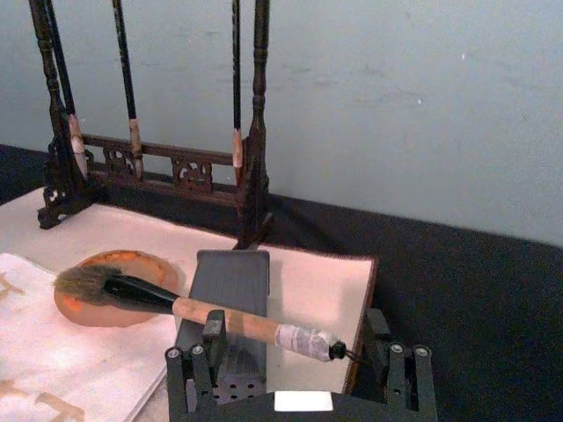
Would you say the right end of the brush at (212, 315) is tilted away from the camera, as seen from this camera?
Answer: No
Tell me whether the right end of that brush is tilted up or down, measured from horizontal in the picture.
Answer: Down
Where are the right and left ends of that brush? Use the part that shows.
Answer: (354, 353) and (58, 272)
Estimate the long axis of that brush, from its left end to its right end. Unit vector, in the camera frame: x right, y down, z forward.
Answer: (0.85, 0.04, -0.52)
